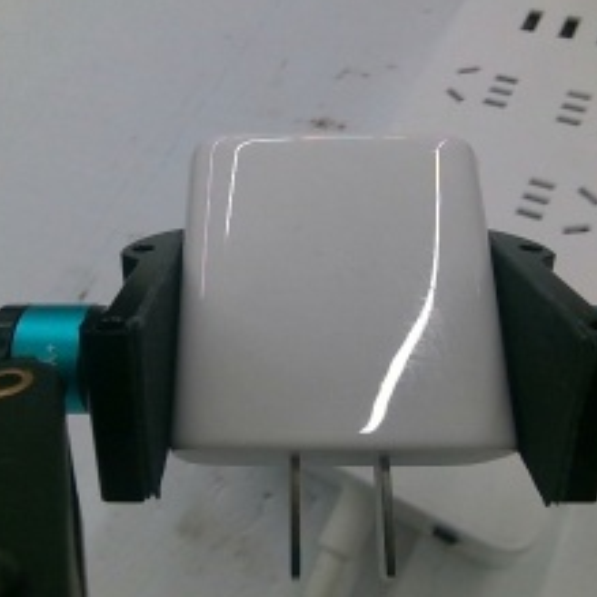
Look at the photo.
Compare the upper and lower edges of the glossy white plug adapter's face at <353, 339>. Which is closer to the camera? the lower edge
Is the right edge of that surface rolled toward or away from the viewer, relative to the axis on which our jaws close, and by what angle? toward the viewer by 2 degrees
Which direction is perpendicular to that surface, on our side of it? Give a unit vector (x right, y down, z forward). (-0.01, -0.22, -0.98)
